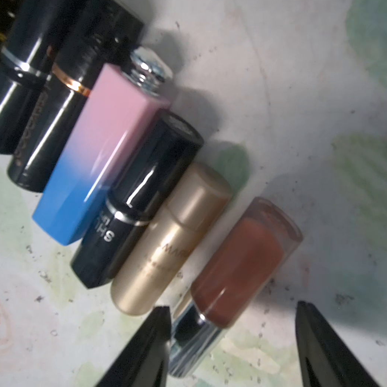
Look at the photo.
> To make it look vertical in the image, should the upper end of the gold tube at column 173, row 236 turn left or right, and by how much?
turn it 35 degrees left
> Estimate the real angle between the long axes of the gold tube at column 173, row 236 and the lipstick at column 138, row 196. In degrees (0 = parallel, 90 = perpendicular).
2 degrees
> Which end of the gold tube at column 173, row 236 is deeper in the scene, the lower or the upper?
the lower end
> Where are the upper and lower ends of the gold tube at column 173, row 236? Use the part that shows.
column 217, row 173 and column 121, row 311
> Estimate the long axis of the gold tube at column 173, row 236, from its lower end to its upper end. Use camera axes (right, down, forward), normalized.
x=0.55, y=-0.76, z=-0.35
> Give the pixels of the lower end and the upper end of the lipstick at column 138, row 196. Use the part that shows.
column 80, row 283 and column 187, row 122
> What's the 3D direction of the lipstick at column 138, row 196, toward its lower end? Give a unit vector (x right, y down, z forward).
x=-0.57, y=0.74, z=0.37
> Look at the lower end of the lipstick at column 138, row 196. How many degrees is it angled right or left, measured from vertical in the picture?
33 degrees left
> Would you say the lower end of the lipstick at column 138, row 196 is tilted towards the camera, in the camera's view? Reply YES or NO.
NO
